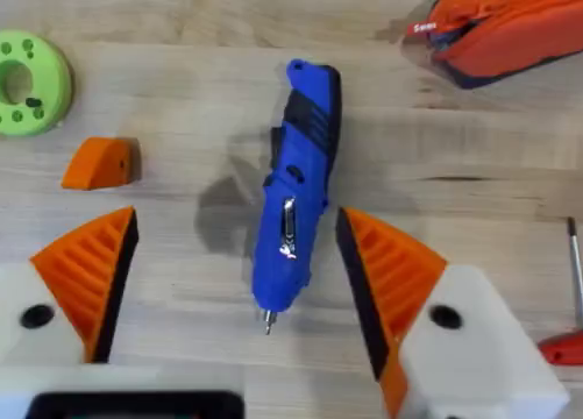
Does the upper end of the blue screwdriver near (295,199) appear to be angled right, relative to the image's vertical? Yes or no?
yes

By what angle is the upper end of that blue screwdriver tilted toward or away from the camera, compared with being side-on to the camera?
toward by 1°

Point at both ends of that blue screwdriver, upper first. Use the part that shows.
(325,63) and (266,333)

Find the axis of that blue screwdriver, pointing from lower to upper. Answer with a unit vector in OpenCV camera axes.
x=0.21, y=-0.98, z=-0.04

